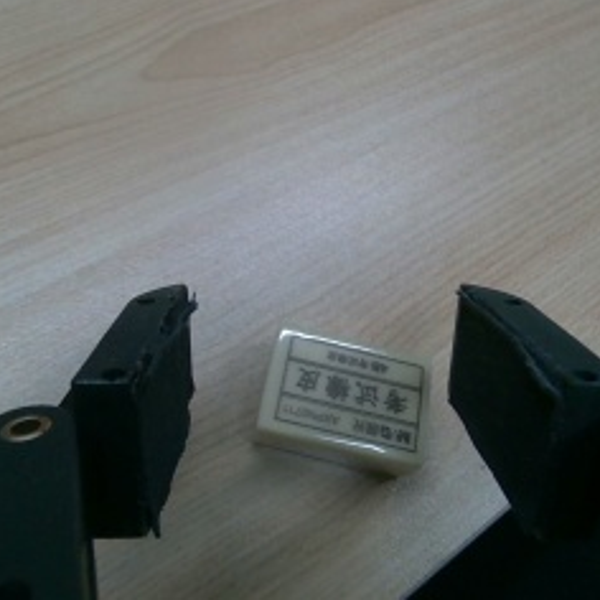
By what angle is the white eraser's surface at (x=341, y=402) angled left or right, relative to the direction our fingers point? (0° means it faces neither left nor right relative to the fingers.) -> Right by 10 degrees
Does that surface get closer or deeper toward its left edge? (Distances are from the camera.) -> Closer
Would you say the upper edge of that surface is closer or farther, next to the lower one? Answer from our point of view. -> Farther
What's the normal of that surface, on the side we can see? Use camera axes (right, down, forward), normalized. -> x=0.18, y=-0.43, z=-0.89
